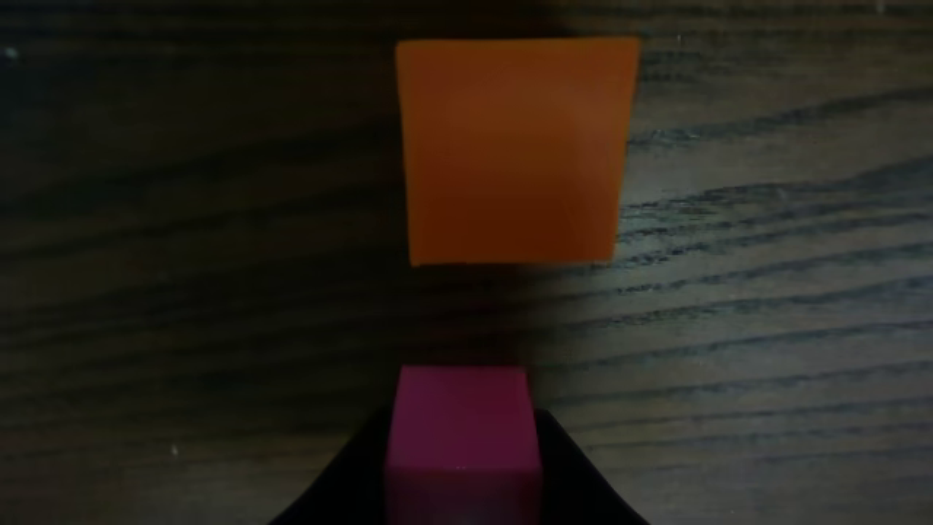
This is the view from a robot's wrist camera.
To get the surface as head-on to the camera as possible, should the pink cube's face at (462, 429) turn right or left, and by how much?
turn it 2 degrees left
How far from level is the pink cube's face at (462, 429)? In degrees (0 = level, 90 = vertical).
87 degrees
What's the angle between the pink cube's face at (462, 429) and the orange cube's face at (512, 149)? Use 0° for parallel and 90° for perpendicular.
86 degrees
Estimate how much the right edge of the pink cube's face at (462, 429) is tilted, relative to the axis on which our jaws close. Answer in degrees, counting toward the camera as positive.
-2
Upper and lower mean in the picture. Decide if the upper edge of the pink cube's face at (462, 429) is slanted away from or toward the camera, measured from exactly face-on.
away
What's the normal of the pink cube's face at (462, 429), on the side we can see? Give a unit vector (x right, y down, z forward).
(0.03, -0.89, -0.45)
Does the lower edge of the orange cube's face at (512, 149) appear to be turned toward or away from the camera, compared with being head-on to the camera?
away
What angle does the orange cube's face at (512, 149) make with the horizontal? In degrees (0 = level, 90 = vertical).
1 degree
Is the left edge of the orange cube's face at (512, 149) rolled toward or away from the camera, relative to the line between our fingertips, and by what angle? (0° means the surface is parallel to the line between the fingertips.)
4 degrees toward
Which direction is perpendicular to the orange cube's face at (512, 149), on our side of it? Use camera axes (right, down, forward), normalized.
(0.02, 0.39, -0.92)
